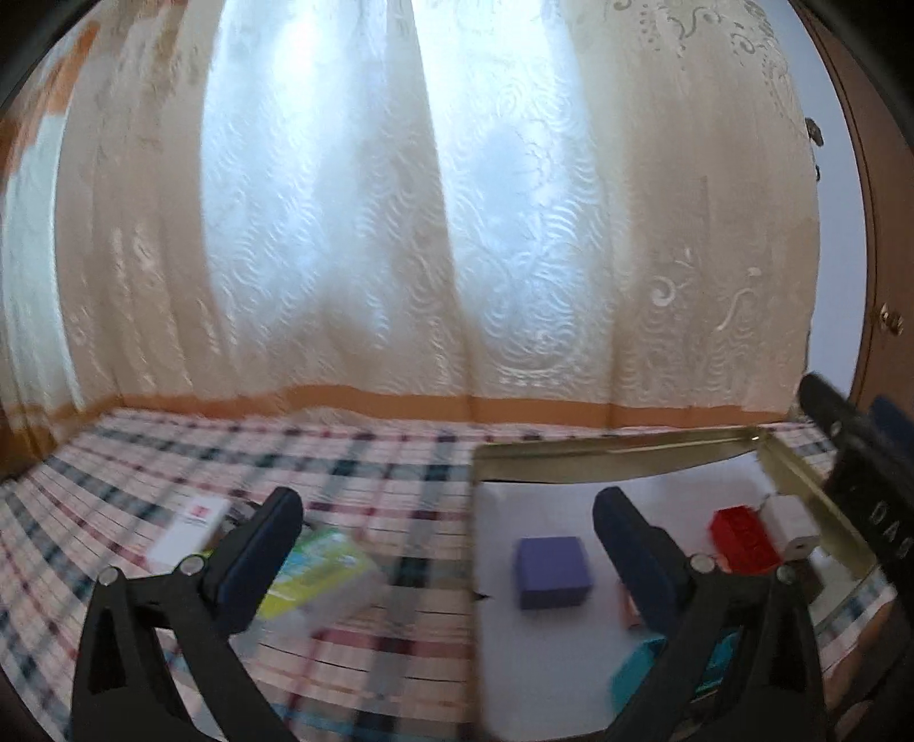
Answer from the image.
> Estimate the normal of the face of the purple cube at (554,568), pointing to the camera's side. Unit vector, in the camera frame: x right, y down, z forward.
(0.03, -0.95, -0.32)
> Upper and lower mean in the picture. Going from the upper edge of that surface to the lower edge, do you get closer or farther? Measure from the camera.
Closer
